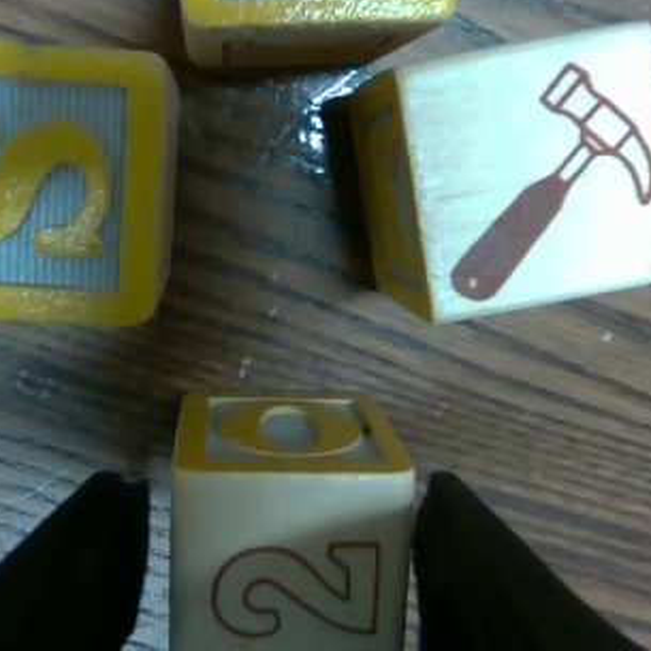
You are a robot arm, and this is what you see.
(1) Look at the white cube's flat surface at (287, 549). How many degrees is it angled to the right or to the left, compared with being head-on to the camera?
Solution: Right by 7°
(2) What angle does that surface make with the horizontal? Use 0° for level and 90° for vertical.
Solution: 4°
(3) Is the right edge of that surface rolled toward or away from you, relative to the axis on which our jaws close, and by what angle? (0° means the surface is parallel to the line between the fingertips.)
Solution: Away by 4°
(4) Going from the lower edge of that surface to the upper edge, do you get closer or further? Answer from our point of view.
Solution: Closer
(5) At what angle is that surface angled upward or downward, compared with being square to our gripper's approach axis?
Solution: Up by 22°
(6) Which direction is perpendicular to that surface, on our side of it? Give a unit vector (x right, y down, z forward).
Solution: x=0.16, y=0.15, z=-0.97
